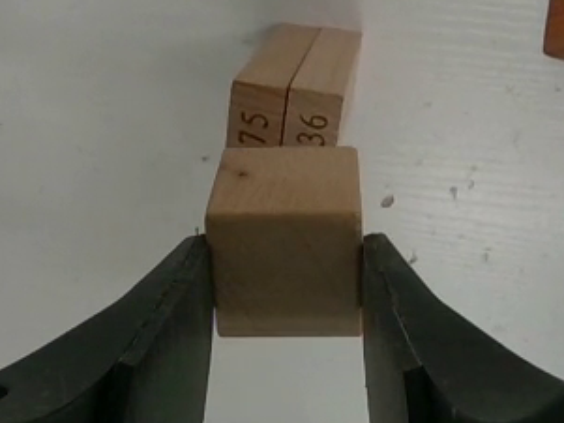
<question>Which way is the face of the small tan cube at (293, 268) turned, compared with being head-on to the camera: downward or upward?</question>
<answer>down</answer>
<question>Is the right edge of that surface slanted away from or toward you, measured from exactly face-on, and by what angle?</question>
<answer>toward by 6 degrees</answer>
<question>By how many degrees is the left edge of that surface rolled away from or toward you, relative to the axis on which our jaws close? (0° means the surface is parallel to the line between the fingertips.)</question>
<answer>away by 3 degrees</answer>
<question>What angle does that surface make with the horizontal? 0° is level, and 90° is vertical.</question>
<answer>4 degrees</answer>
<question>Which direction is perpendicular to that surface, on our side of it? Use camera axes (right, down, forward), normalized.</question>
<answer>x=-0.10, y=0.47, z=-0.88</answer>
